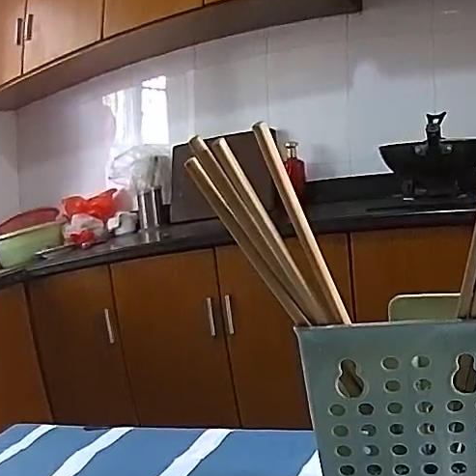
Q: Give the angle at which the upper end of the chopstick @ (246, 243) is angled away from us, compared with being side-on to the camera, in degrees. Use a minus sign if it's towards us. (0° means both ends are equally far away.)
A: -16
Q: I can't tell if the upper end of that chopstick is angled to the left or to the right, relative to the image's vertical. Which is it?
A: to the left
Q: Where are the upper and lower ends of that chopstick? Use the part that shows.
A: (189, 158) and (305, 327)
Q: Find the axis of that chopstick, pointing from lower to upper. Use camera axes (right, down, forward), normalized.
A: [-0.56, -0.79, -0.25]
